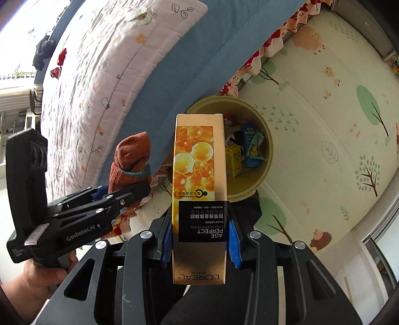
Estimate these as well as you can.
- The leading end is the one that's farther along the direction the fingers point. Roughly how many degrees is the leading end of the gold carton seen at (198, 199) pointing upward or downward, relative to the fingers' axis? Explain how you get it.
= Ends: upper (198, 113); lower (198, 284)
Axis, lower to upper (right, down, forward): (0.00, -0.97, 0.24)
Fingers: (-0.01, -0.22, 0.98)
Result: 63 degrees up.
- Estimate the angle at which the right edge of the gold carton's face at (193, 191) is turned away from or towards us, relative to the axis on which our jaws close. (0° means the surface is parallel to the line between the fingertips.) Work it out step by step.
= Normal (right, down, forward): (0.03, -0.24, -0.97)
Line between the fingertips: (1.00, 0.00, 0.01)
Result: 1 degree away.
